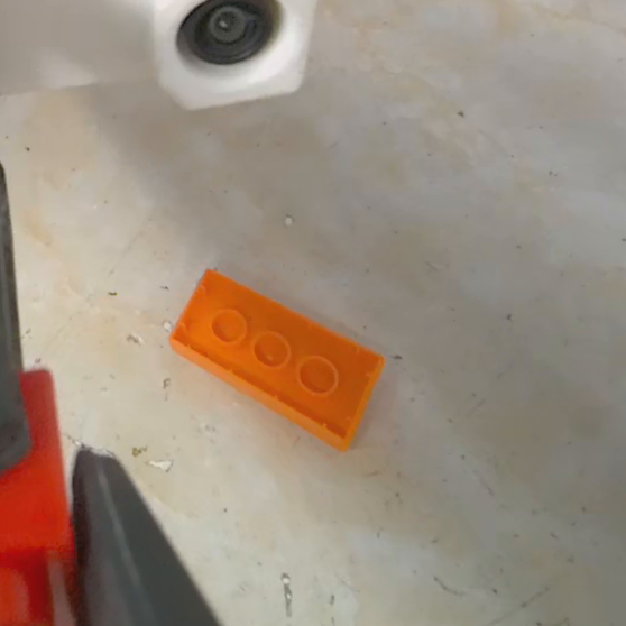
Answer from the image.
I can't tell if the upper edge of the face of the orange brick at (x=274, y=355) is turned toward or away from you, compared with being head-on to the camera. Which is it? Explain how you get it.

Normal (right, down, forward): (-0.04, -0.34, -0.94)
Result: away

